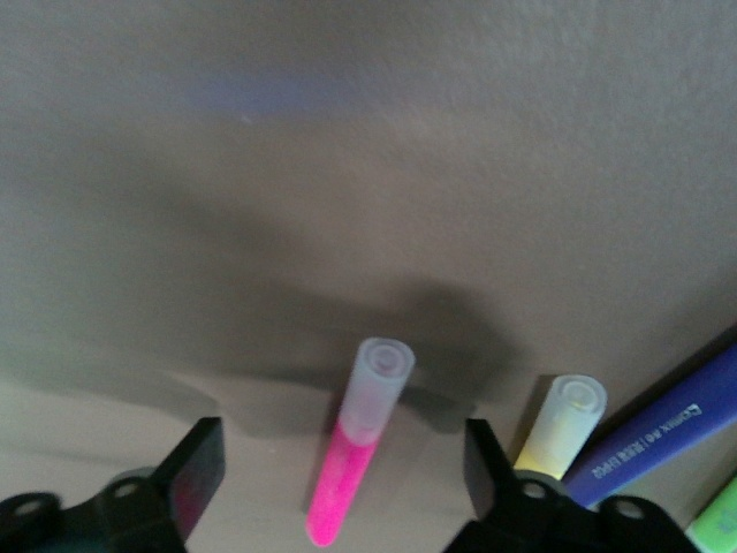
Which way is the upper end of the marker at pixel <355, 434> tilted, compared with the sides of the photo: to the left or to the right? right
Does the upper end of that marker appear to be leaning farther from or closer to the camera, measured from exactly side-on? closer
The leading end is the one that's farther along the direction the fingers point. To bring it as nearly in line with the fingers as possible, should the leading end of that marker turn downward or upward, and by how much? turn it 57° up
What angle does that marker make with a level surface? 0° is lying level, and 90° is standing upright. 3°
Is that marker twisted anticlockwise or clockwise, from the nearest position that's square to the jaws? clockwise
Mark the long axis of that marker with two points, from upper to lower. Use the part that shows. <391, 338> and <313, 544>
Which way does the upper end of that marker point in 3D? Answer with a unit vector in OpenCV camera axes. (0.23, -0.77, -0.60)
